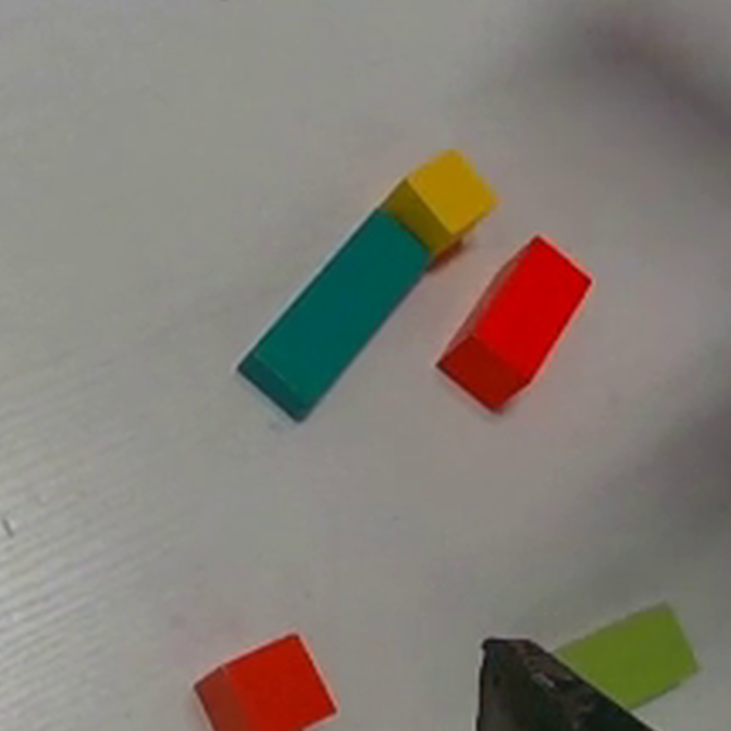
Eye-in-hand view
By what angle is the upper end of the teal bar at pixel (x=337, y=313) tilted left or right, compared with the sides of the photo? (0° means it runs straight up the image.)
39° right.
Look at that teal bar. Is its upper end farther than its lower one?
Yes.
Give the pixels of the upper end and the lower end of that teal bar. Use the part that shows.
(x=407, y=228) and (x=269, y=396)
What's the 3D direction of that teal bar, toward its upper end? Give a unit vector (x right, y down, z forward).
[0.52, -0.66, 0.55]
